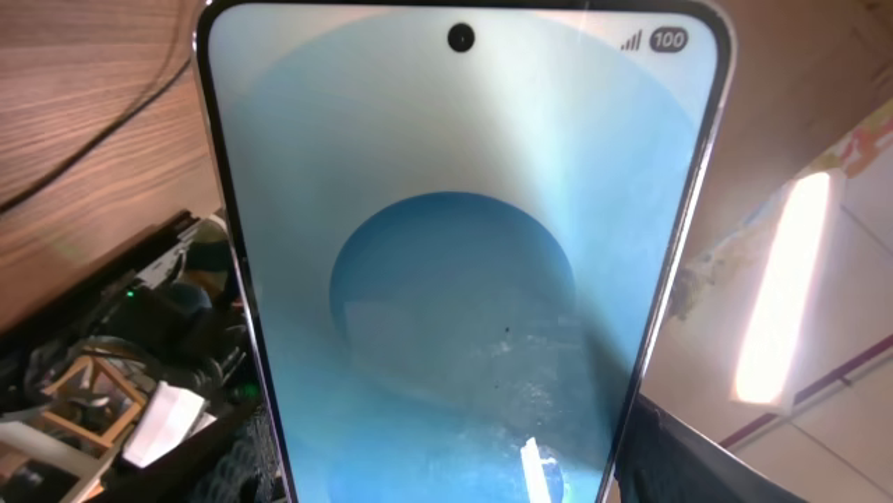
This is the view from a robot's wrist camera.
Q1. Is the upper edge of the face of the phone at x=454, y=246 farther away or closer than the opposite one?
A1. closer

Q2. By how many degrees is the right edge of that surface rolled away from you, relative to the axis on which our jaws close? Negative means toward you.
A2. -1

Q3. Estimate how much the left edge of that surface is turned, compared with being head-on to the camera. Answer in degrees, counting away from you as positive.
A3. 0

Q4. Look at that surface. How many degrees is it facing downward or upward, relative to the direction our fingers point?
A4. upward by 2°

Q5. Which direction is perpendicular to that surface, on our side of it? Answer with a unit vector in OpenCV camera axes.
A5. [-0.02, 0.40, -0.92]

